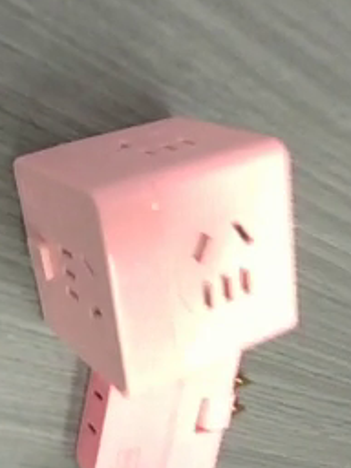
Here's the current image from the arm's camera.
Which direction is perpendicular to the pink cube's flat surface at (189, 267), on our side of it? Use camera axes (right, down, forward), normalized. (0.52, 0.24, -0.82)
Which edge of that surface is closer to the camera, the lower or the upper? the upper edge
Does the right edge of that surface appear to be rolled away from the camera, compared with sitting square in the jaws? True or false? true
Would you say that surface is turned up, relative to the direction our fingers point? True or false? true
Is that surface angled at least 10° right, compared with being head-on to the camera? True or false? true
